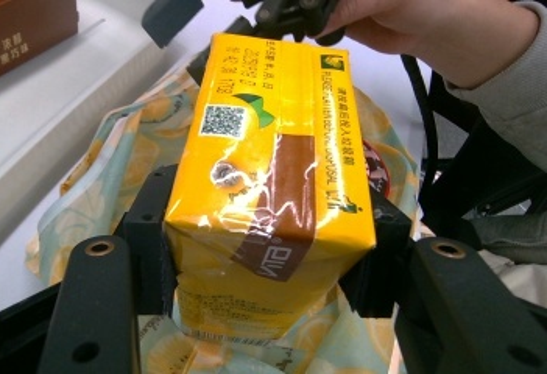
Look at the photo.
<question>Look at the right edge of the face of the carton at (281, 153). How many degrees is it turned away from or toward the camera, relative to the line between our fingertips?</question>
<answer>3 degrees away from the camera.</answer>
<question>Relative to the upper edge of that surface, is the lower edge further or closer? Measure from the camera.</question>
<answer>Closer.</answer>
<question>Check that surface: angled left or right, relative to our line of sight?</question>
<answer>Right.</answer>
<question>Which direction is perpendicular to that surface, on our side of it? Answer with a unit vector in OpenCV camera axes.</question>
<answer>(0.19, -0.51, -0.84)</answer>
